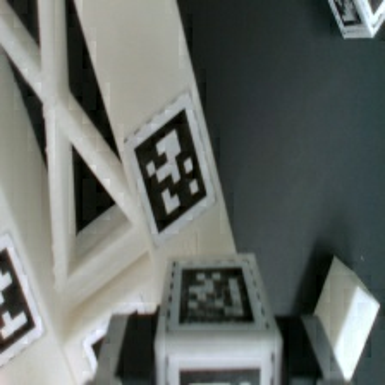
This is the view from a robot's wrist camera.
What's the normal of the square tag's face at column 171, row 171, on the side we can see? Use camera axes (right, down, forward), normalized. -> [0.05, 0.28, -0.96]
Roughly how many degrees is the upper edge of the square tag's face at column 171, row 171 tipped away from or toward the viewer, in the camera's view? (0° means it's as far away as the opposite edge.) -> 14 degrees toward
